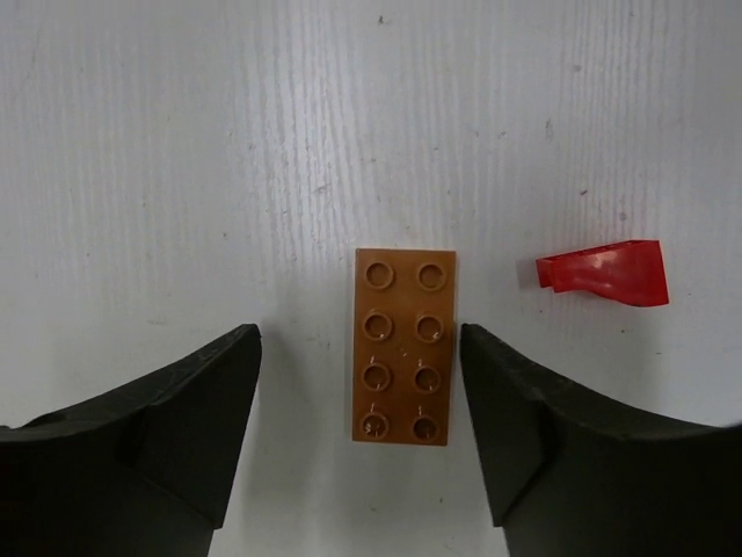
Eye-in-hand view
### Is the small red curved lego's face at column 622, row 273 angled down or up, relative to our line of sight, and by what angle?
Down by 4°.

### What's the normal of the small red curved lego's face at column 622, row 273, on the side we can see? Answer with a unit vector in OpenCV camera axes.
[-0.16, 0.08, -0.98]

